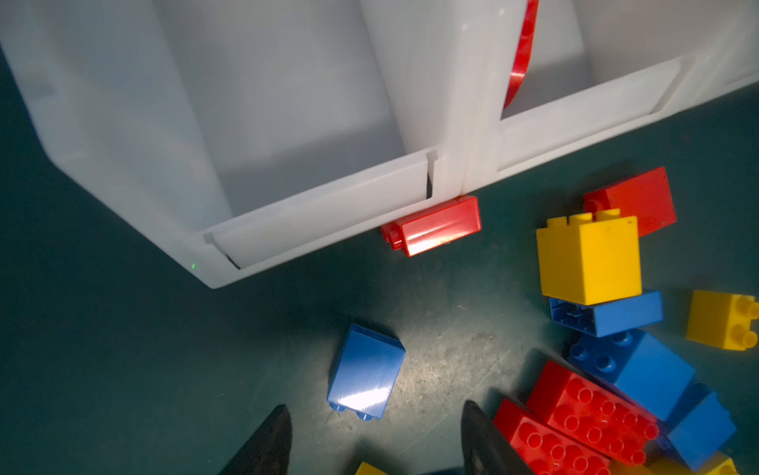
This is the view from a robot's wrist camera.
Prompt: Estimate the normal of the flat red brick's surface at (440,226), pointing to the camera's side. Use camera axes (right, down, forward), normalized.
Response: (0.17, 0.27, -0.95)

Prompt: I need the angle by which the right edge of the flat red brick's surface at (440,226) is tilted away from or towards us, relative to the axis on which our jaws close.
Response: 8 degrees away

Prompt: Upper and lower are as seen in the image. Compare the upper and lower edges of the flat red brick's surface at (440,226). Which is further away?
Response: Lower

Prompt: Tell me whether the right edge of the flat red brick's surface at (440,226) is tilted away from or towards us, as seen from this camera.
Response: Away

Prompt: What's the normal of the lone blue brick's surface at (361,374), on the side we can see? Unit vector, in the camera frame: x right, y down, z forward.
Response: (0.11, -0.02, -0.99)

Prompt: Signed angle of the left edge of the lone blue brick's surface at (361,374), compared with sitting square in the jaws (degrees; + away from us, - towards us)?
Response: -5

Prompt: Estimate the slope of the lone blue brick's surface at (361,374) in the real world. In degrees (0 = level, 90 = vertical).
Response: 2 degrees

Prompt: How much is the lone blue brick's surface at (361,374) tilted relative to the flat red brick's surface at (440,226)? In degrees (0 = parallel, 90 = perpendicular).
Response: 17 degrees

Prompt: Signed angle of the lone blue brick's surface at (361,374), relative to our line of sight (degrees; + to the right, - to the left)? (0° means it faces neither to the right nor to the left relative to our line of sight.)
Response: 3

